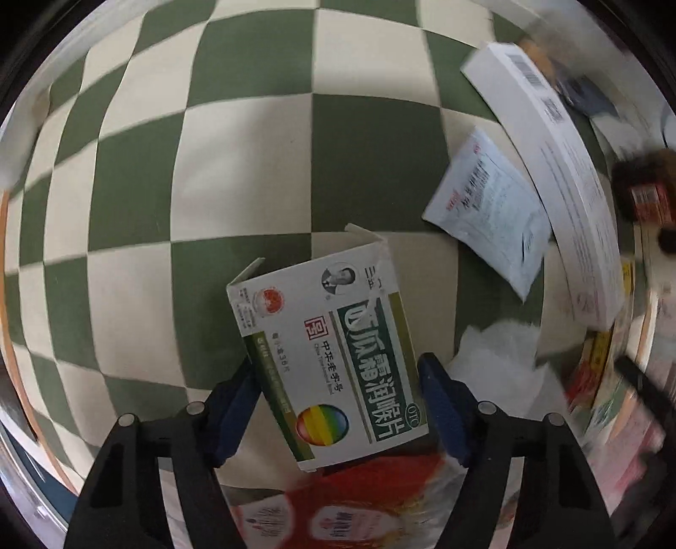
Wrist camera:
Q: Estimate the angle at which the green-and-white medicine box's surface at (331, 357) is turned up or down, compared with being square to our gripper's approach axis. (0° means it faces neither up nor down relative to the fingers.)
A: 13 degrees up
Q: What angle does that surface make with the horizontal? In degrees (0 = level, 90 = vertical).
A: 4 degrees
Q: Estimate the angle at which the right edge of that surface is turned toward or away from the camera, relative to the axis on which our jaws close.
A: 4 degrees away from the camera
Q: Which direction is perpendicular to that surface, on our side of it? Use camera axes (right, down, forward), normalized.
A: (0.08, 0.00, -1.00)
